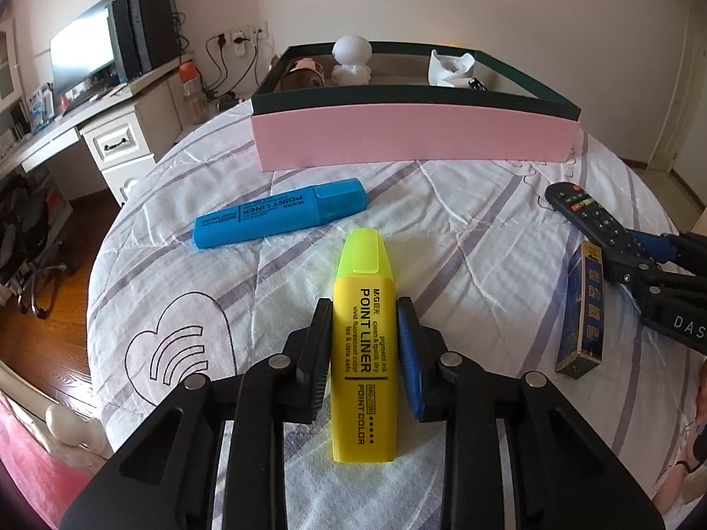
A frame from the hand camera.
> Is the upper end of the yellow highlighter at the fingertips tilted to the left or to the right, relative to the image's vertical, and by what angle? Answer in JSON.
{"direction": "none", "degrees": 0}
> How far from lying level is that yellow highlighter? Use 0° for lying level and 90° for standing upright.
7 degrees
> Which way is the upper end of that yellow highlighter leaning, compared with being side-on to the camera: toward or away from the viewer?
Away
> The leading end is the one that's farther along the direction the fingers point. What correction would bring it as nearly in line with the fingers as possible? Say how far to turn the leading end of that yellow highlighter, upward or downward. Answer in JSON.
{"turn": "down", "degrees": 38}
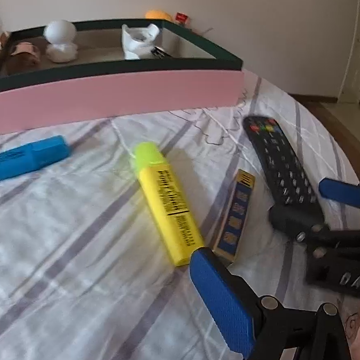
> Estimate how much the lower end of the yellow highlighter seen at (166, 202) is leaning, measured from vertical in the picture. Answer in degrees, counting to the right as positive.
23
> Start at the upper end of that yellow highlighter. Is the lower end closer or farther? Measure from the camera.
Closer
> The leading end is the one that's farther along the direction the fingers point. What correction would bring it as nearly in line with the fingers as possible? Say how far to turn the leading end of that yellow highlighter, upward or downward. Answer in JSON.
{"turn": "down", "degrees": 30}
